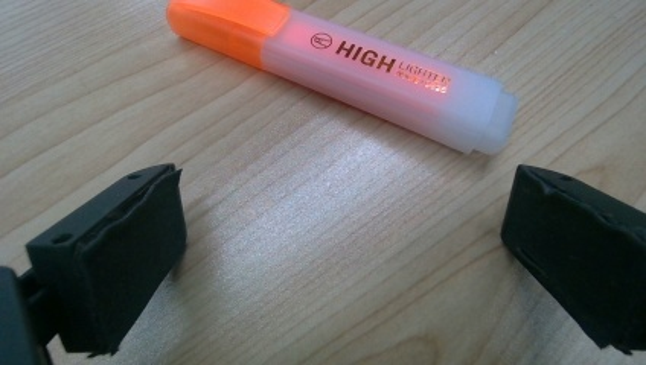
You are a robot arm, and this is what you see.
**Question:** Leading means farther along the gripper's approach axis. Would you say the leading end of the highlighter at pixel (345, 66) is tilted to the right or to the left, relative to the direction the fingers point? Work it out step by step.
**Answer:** Ends: left (168, 6); right (514, 126)
Axis, right to left (right, down, forward): (-0.91, -0.38, 0.16)
Fingers: (0.00, -0.32, 0.95)
Result: to the left

